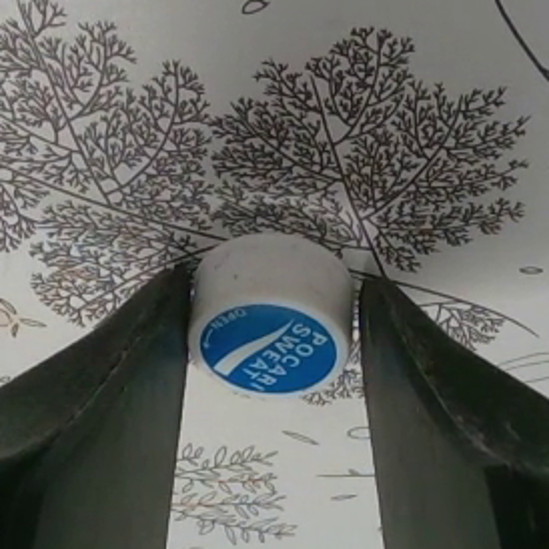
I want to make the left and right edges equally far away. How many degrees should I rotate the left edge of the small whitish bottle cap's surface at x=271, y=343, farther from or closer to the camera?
Turn it 6° closer to the camera.
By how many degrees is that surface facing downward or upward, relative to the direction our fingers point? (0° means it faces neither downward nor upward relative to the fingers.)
10° up.
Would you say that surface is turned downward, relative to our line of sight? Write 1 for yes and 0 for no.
1
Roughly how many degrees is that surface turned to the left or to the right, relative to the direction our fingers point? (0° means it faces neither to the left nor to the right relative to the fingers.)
3° left.
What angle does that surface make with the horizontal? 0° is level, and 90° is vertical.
2°.
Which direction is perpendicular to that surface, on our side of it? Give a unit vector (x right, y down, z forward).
x=-0.06, y=0.72, z=-0.69
